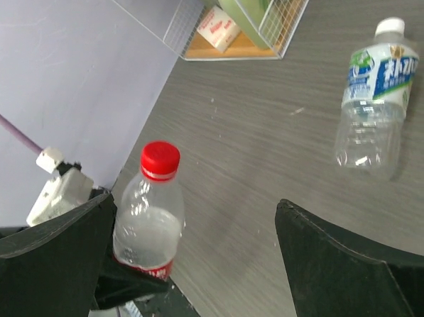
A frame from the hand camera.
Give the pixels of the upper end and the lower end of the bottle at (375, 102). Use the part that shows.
(393, 17) and (360, 175)
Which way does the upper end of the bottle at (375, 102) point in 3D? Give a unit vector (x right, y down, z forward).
x=0.25, y=-0.96, z=0.15
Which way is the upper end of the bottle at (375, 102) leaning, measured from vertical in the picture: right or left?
Right.
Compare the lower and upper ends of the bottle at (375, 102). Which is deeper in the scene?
Upper.
